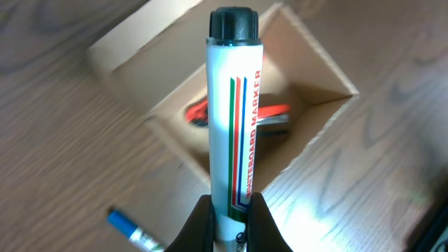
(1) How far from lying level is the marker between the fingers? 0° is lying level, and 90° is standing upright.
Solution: 24 deg.
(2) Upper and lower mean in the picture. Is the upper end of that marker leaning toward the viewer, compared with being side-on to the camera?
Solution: Yes.
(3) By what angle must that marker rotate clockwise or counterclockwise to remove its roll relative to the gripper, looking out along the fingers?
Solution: Turn it 1 deg CW.
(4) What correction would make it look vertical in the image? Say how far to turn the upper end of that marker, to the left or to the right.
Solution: 0 deg.
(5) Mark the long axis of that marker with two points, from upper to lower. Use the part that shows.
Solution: (x=233, y=7) and (x=232, y=251)
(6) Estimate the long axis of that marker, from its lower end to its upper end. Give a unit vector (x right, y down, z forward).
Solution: (-0.01, -0.93, -0.37)
